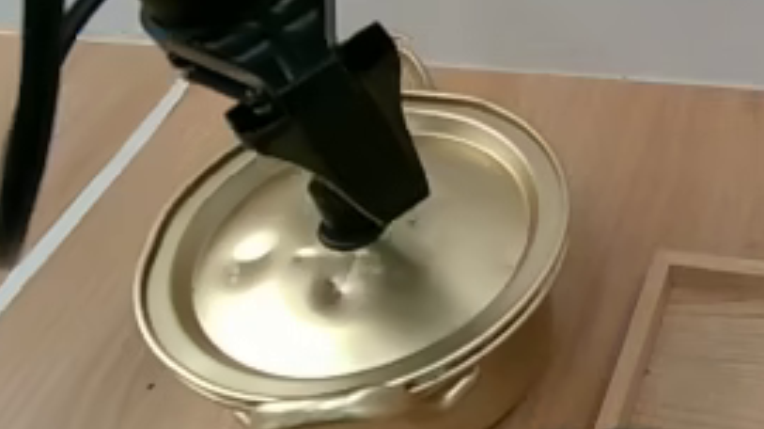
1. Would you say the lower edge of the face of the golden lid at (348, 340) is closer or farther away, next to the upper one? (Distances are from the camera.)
closer
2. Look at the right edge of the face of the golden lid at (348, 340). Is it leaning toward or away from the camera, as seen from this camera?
toward the camera
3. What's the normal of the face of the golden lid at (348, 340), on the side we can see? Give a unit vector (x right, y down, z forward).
x=-0.28, y=-0.70, z=-0.66
